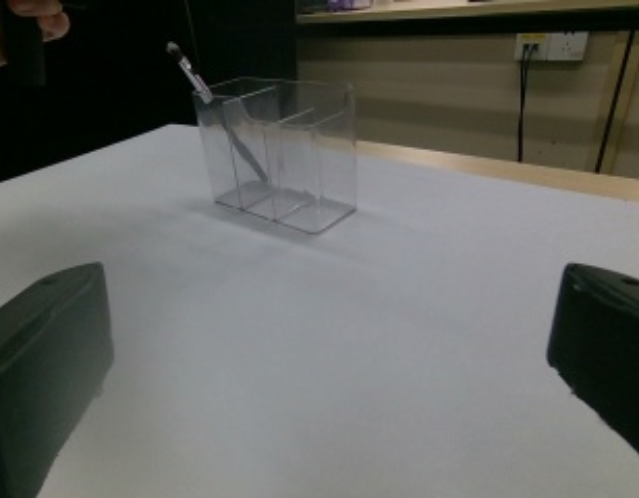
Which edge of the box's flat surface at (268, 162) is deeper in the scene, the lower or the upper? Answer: the lower edge
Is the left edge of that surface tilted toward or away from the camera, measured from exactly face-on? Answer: away from the camera
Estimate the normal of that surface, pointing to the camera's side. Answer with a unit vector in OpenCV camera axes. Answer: (-0.62, 0.46, -0.64)
